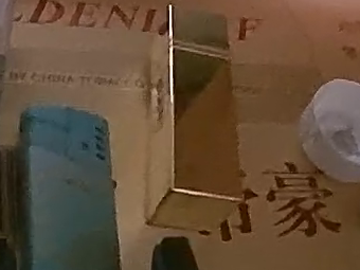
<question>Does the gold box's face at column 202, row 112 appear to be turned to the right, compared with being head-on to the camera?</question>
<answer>yes</answer>
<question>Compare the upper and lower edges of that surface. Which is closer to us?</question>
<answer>the lower edge</answer>
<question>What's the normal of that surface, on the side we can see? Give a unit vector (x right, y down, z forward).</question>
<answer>[0.32, -0.53, -0.78]</answer>
